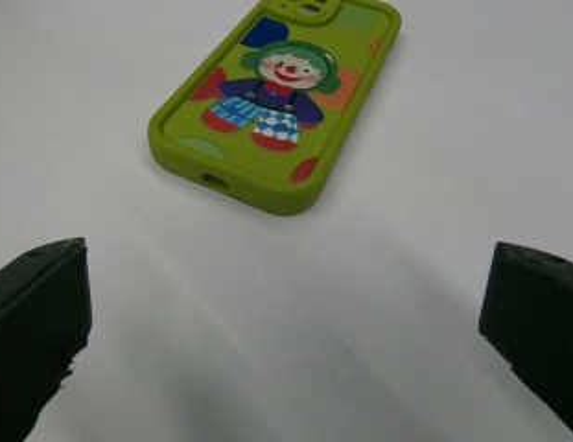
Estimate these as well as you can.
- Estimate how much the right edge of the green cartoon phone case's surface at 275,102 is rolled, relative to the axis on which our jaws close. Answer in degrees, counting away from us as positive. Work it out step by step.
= Normal (right, down, forward): (0.10, -0.56, -0.82)
Line between the fingertips: (0.99, 0.01, 0.11)
Result: 0
